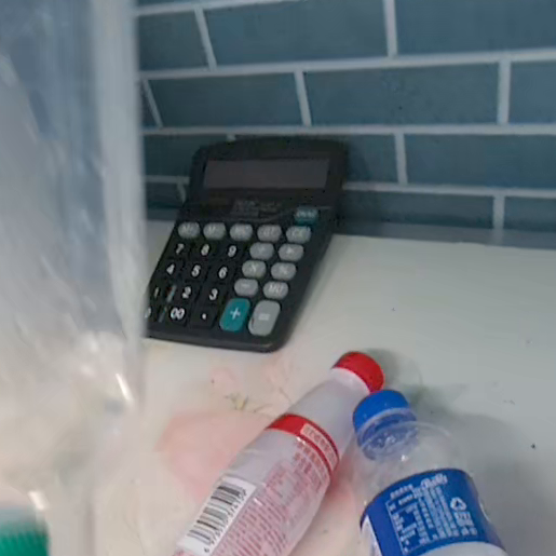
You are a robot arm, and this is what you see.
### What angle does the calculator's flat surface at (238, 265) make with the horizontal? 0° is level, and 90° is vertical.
9°

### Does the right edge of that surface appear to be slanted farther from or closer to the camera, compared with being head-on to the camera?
closer to the camera

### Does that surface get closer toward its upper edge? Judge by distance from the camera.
no

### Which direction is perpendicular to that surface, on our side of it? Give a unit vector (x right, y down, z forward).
x=-0.27, y=-0.63, z=-0.73

